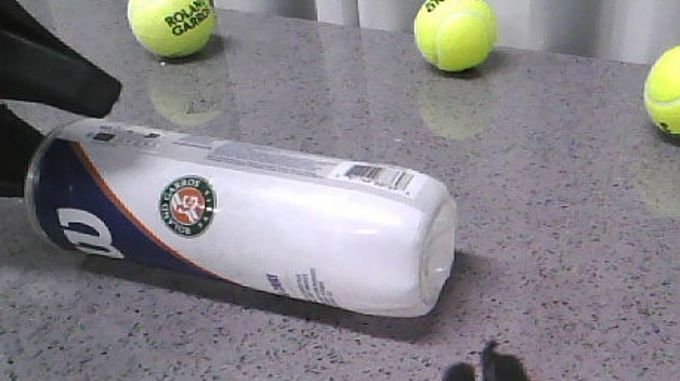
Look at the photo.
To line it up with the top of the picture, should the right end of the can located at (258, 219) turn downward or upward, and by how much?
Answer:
turn it up by 12 degrees
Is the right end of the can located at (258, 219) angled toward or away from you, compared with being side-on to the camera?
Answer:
toward
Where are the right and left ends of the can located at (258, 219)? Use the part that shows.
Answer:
(453, 260) and (28, 171)
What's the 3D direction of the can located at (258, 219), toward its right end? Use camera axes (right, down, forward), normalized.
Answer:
x=0.90, y=0.18, z=-0.39
